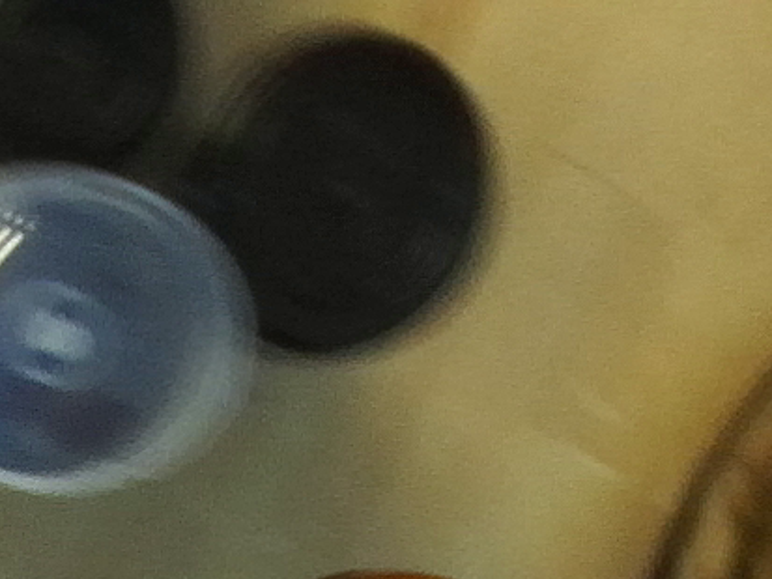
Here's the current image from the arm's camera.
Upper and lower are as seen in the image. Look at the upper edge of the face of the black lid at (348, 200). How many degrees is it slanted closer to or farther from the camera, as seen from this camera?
farther by 7°
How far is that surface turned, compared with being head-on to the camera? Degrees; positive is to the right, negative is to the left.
19
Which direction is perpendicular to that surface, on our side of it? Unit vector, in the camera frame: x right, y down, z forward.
[0.34, -0.08, -0.94]
